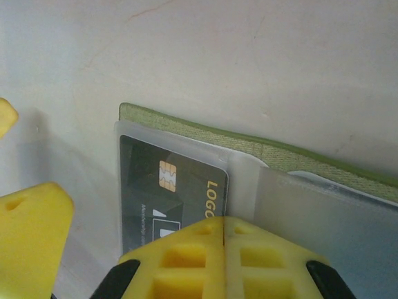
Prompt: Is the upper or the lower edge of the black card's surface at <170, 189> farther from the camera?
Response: the lower edge

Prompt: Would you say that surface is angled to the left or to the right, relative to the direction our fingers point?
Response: to the left

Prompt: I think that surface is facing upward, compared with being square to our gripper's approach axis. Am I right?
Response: yes

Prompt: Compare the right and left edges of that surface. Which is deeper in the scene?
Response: the left edge

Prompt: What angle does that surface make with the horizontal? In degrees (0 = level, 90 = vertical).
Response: 8°

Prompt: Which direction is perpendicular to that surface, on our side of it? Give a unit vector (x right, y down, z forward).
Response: [-0.61, 0.14, -0.78]

